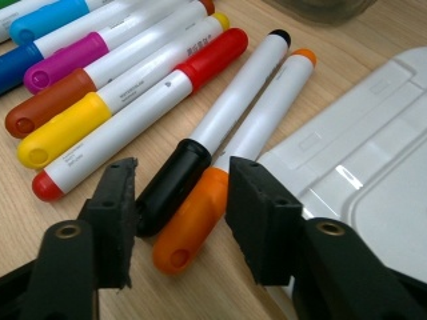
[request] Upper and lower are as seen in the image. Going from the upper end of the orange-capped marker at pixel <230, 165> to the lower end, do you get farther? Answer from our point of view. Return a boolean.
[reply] False
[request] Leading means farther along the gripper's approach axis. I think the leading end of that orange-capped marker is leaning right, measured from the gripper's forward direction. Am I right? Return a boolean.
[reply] True
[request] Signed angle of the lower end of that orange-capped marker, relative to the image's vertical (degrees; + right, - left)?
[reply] -35
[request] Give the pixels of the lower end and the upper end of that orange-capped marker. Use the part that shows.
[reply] <158, 269> and <309, 50>
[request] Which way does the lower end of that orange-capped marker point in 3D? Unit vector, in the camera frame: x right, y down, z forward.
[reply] x=-0.52, y=0.72, z=-0.46
